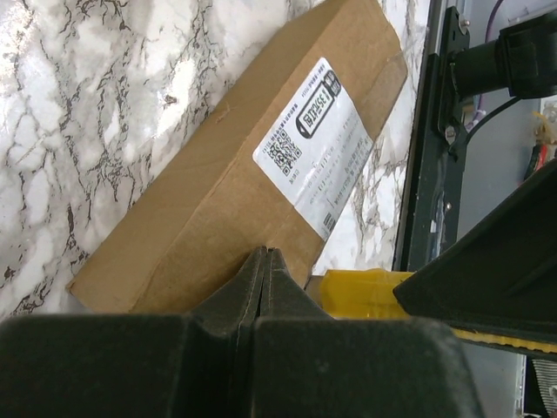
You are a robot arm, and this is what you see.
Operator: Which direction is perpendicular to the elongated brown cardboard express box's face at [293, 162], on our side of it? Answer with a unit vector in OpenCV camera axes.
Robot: (0.67, 0.02, -0.74)
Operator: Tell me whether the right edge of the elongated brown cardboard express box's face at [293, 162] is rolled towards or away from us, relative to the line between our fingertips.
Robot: Away.
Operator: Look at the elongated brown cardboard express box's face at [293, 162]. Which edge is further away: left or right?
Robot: Right.
